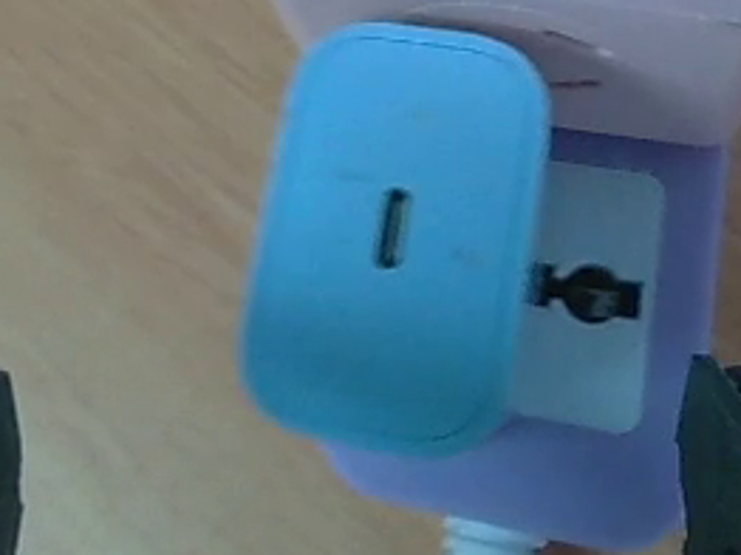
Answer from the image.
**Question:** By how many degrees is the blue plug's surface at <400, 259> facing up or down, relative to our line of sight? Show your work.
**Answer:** Normal (right, down, forward): [-0.17, -0.12, -0.98]
Result: 8 degrees up

